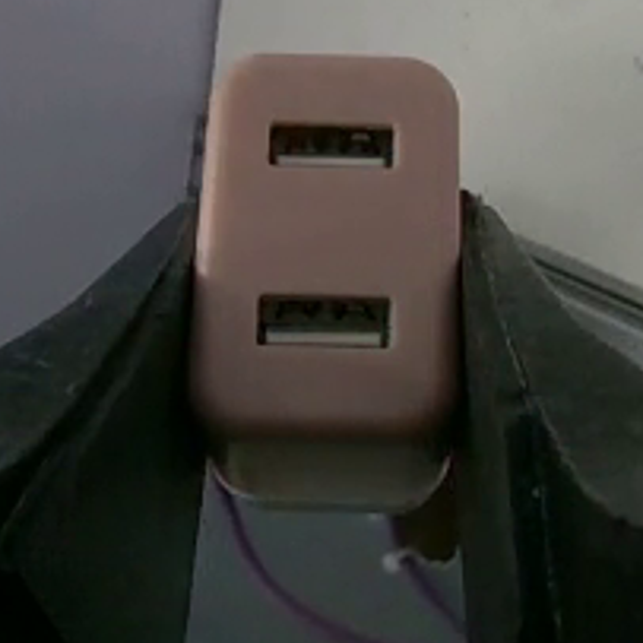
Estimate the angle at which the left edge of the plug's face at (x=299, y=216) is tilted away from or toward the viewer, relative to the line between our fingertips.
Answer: 1° toward the viewer
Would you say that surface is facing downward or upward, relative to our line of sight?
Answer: upward
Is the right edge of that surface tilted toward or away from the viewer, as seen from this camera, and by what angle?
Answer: 3° toward the viewer
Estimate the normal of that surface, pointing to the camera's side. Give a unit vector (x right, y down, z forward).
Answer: [-0.04, -0.21, -0.98]
